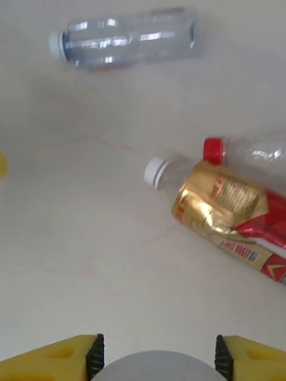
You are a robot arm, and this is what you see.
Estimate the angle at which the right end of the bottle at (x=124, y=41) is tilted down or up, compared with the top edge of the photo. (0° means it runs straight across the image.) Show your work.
Ends: right (x=197, y=31); left (x=50, y=50)
Result: 7 deg up
